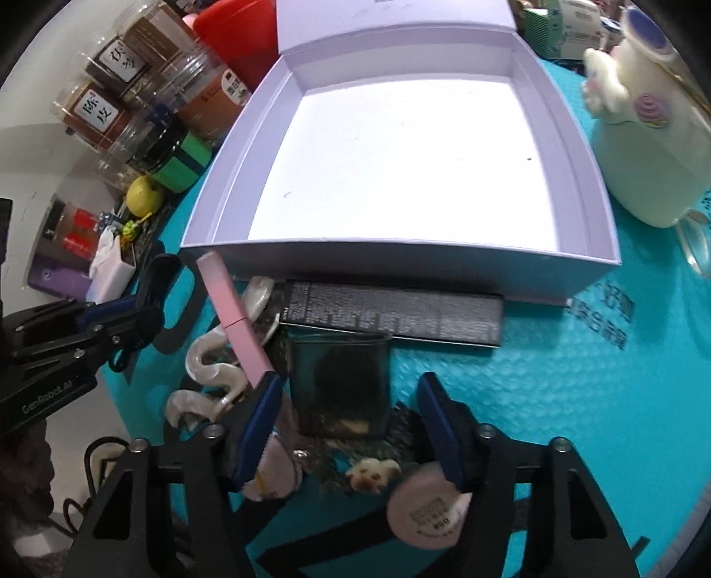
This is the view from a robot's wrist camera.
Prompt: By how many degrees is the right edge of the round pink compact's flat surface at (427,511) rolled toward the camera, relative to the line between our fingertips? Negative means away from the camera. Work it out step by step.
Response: Normal (right, down, forward): x=-0.33, y=-0.30, z=-0.90
Line between the fingertips: x=1.00, y=0.00, z=0.02
Result: 20

